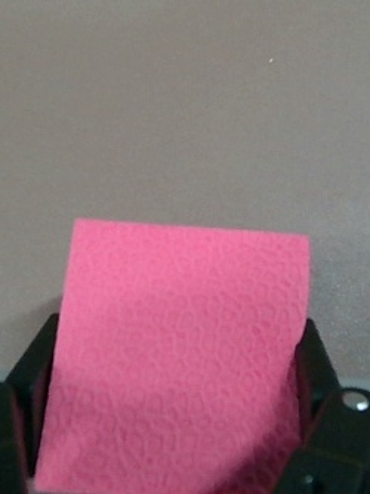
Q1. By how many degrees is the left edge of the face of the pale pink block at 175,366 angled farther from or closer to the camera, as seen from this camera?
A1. Closer by 1°.

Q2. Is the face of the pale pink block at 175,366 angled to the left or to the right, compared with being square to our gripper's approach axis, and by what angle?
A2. Right by 6°.

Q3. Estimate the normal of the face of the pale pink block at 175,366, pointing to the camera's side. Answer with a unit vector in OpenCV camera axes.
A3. x=0.03, y=-0.22, z=-0.97

